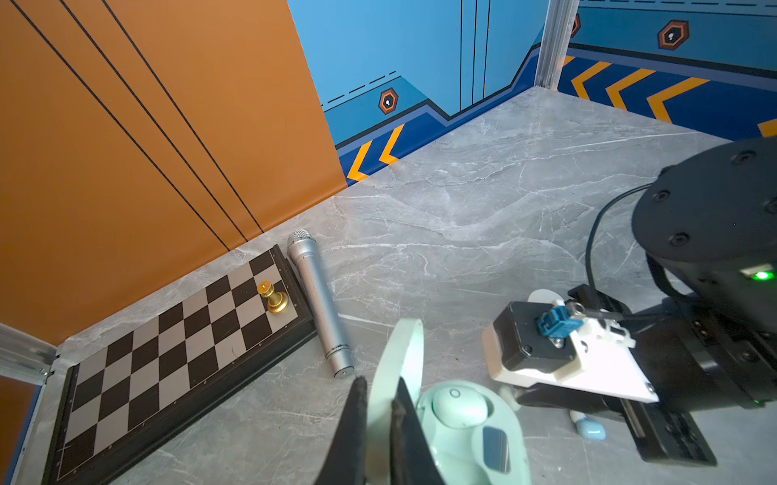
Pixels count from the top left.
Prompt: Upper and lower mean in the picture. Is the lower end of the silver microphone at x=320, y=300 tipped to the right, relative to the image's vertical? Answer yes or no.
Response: Yes

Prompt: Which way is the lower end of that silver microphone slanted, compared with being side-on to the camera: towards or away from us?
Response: Towards us

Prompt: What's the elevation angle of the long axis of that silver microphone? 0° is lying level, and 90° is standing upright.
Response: 4 deg

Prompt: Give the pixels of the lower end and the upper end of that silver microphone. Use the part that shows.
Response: x=346, y=374 and x=295, y=230

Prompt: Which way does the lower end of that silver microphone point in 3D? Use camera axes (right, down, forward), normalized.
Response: x=0.46, y=0.66, z=-0.60

